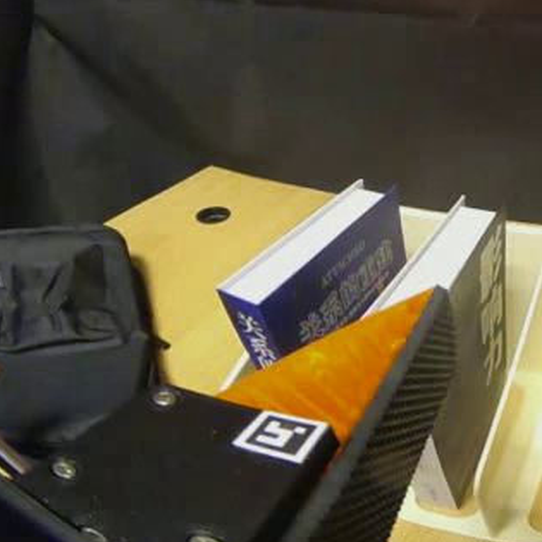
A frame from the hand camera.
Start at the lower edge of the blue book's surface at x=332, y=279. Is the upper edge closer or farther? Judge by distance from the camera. closer
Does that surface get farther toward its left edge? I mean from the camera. no
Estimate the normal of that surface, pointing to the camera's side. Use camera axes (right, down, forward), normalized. (0.76, 0.20, -0.61)
